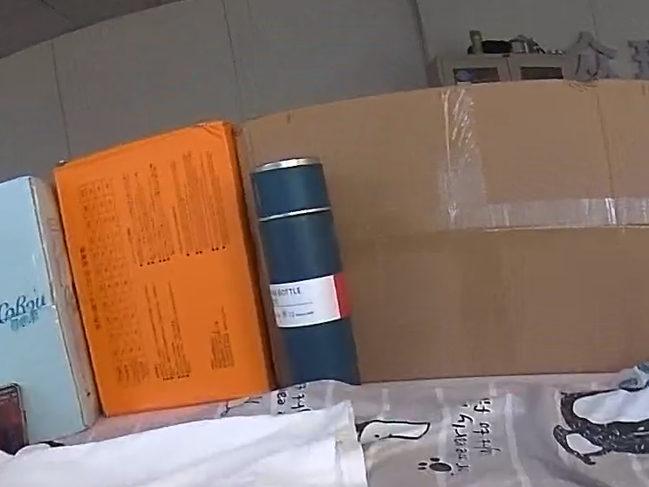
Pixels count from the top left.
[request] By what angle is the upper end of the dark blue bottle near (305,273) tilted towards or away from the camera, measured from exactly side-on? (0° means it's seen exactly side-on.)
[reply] Towards the camera by 4°.
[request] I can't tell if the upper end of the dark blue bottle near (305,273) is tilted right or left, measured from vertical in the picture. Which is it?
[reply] Left.
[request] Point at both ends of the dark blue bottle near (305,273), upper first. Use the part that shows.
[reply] (285,159) and (324,389)
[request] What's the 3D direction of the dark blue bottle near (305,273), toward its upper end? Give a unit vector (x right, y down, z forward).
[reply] x=-0.16, y=-0.99, z=-0.02
